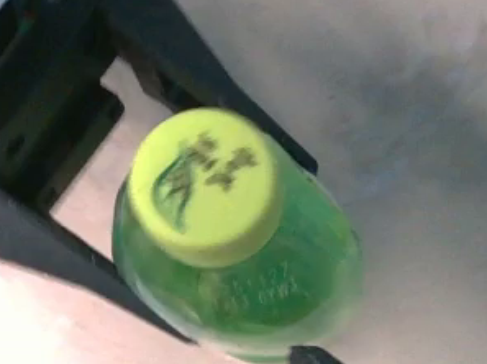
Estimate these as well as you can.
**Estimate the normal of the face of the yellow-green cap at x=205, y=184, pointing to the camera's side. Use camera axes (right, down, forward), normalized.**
(-0.06, -0.27, -0.96)

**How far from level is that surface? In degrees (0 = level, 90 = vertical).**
3 degrees

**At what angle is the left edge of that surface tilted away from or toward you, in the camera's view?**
away by 7 degrees

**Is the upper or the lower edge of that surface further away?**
upper

